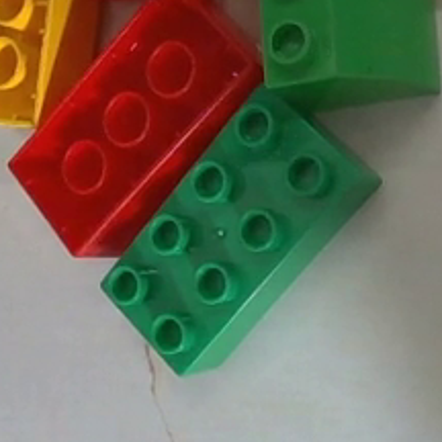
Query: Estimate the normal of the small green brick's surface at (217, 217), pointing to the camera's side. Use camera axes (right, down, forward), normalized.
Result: x=-0.42, y=-0.03, z=-0.91
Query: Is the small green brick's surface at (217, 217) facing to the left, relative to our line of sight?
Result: yep
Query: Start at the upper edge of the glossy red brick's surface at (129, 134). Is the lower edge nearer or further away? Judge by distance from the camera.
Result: nearer
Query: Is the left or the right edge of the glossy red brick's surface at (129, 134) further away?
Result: left
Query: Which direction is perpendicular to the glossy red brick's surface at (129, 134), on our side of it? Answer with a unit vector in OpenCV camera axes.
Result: x=-0.45, y=-0.10, z=-0.89
